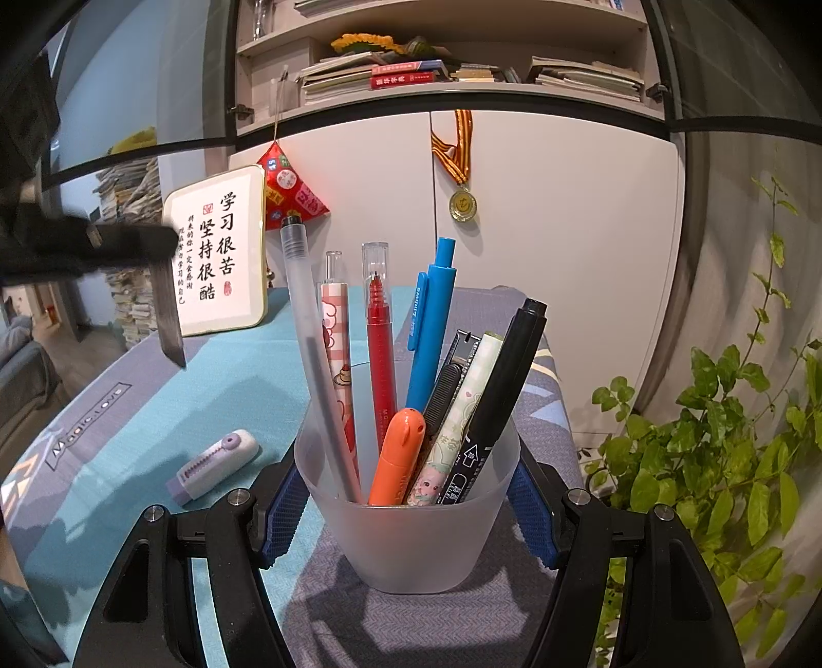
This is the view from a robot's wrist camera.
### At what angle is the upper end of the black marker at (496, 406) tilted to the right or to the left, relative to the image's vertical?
right by 24 degrees

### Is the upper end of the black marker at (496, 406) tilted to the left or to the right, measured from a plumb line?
right

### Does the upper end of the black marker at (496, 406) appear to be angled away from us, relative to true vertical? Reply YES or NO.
YES

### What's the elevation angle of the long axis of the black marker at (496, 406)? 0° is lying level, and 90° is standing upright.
64 degrees

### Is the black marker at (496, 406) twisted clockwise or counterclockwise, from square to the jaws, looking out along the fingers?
CW

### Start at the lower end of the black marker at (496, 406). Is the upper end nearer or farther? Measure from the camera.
nearer

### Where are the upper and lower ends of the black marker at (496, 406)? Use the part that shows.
(537, 301) and (446, 507)

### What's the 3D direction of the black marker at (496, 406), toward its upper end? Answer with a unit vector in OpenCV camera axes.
(0.30, -0.93, -0.21)

